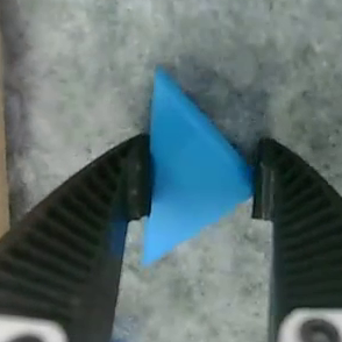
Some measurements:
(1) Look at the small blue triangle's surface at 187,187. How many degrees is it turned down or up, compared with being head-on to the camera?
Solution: 31° down
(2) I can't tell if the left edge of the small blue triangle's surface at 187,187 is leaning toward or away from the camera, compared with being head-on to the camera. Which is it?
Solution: away from the camera
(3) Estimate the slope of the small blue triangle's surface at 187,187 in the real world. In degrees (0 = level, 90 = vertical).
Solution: 7°
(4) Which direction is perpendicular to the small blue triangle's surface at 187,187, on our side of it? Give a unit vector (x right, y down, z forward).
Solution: (-0.15, 0.48, -0.86)
